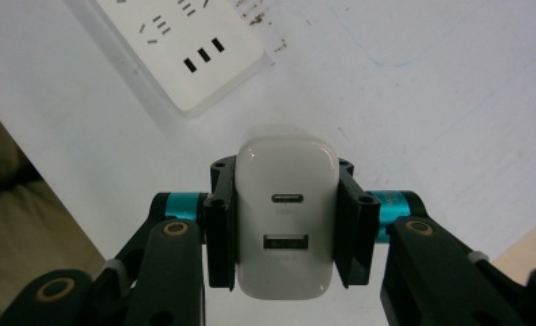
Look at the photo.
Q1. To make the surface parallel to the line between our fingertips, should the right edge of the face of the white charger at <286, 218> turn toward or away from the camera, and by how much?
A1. Turn it 1 degree away from the camera.

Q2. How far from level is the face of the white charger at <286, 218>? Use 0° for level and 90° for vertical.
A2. 15 degrees.

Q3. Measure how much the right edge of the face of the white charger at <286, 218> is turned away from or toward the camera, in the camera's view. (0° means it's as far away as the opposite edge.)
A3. 7 degrees away.

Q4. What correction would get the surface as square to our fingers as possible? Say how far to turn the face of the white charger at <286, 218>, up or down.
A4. Turn it 5 degrees down.

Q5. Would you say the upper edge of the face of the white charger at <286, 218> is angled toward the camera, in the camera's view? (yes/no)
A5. Yes.

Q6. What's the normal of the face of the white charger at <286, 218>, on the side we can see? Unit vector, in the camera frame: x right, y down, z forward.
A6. x=0.05, y=0.22, z=-0.97

